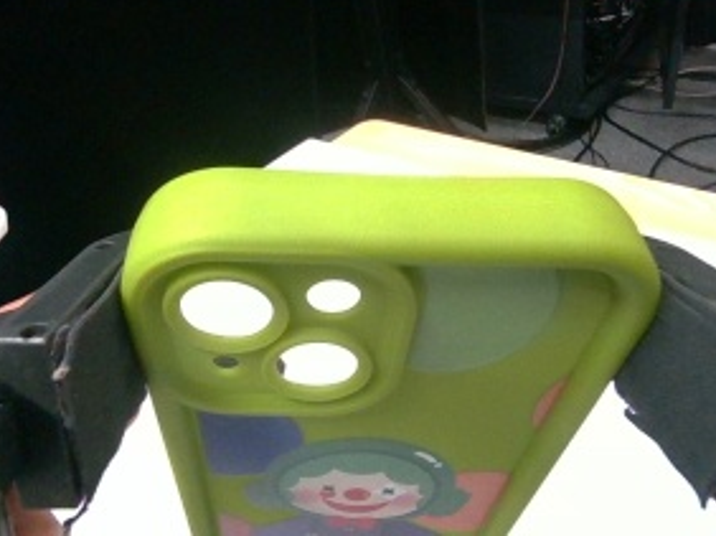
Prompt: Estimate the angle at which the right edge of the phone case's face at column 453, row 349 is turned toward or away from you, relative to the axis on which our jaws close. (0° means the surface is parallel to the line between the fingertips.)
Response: 1 degree away

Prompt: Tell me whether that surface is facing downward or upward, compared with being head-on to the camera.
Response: Down

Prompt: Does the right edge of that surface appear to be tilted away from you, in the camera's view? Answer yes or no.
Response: Yes

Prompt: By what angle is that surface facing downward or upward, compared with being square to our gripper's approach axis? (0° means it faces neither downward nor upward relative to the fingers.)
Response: 19 degrees down

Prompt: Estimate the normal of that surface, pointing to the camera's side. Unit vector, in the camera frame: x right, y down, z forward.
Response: (0.08, 0.65, -0.76)

